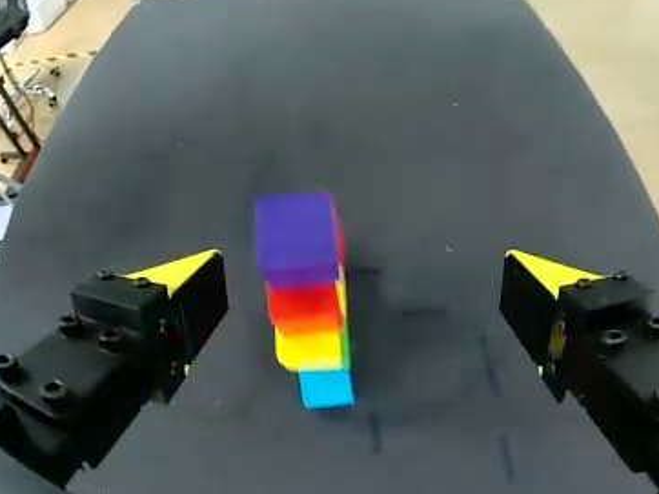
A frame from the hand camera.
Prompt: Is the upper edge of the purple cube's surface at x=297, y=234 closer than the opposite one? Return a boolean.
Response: false

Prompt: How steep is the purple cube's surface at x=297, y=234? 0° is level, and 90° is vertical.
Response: 7°

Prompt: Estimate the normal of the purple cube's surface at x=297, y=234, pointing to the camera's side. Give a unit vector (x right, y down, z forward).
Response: x=-0.05, y=-0.54, z=-0.84

